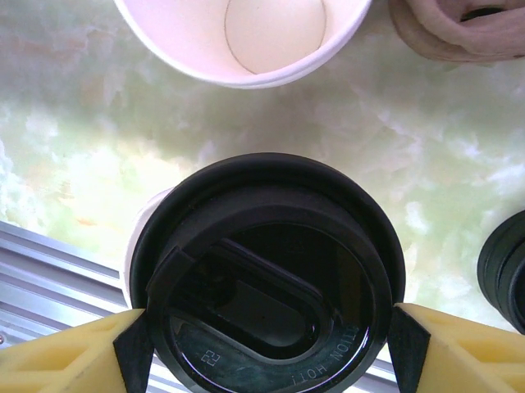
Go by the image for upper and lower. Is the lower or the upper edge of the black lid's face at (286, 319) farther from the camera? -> The lower edge
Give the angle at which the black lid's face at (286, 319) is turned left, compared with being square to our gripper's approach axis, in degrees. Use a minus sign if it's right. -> -3
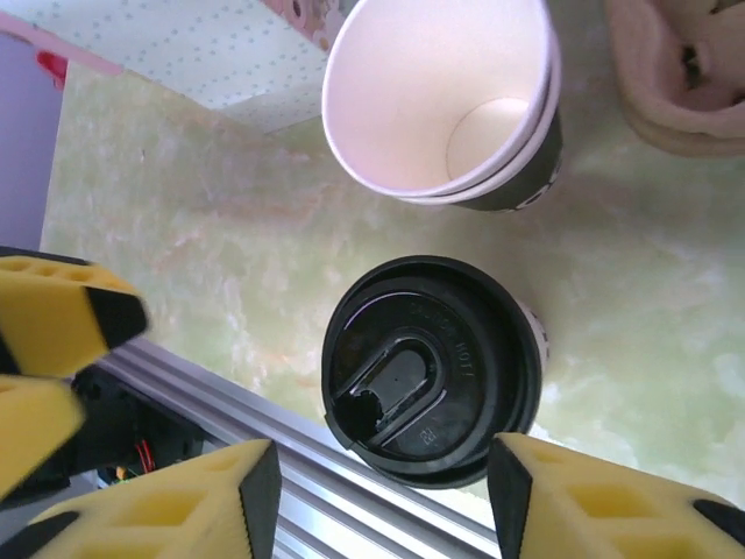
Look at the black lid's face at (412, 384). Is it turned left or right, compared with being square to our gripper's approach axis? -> Left
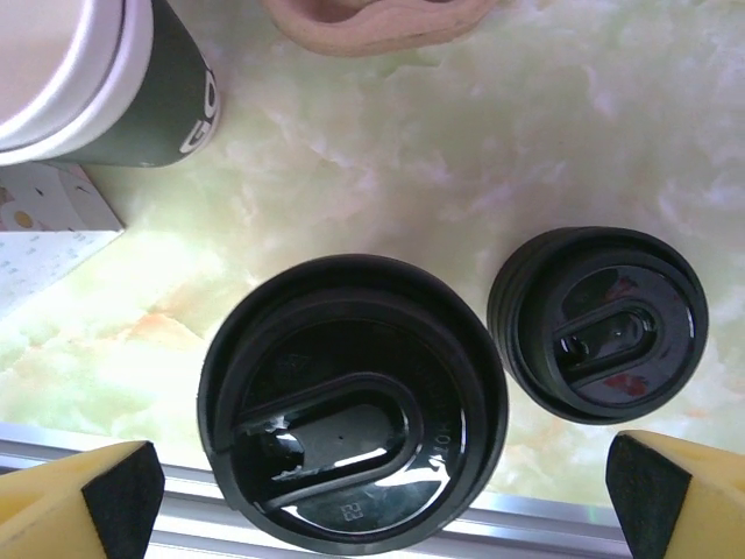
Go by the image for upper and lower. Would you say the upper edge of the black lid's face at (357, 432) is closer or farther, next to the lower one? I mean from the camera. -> Closer
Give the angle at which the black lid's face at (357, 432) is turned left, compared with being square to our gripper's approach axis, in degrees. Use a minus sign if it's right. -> -3
